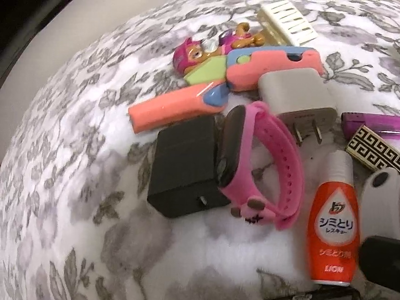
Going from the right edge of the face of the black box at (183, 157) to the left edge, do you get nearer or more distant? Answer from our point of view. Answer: more distant
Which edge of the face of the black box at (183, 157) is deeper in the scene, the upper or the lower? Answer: upper
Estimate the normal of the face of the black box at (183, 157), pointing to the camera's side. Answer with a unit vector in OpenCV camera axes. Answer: [-0.39, -0.61, -0.69]
